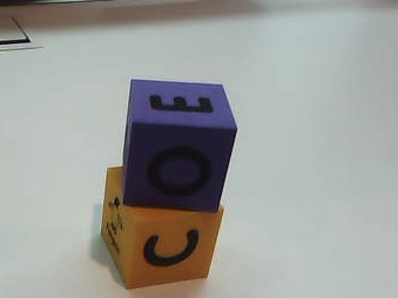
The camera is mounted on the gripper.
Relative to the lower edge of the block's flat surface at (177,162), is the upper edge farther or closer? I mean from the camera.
Closer.
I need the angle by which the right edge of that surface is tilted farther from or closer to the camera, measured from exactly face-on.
5 degrees farther from the camera.
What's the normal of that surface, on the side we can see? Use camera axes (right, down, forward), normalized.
[0.11, 0.52, -0.85]
